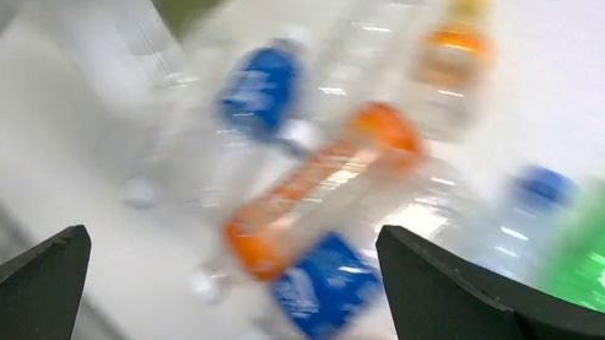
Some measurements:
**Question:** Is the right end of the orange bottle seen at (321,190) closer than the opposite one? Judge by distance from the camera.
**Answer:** No

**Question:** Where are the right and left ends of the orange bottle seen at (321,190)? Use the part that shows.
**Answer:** (405,117) and (238,260)

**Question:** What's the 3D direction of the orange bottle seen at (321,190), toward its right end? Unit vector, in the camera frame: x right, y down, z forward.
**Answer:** x=0.75, y=-0.64, z=0.16

